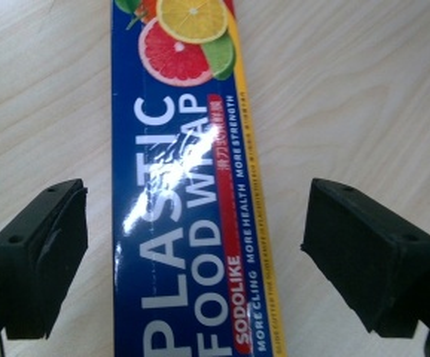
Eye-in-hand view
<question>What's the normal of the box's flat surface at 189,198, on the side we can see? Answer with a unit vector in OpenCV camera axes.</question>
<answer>(0.22, -0.32, -0.92)</answer>
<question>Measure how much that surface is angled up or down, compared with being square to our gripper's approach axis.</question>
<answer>36 degrees up.</answer>
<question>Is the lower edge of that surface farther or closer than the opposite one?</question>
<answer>Closer.</answer>
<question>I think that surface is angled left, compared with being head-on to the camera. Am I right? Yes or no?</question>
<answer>No.</answer>
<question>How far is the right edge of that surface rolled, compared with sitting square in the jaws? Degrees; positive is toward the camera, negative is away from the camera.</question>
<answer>-5</answer>
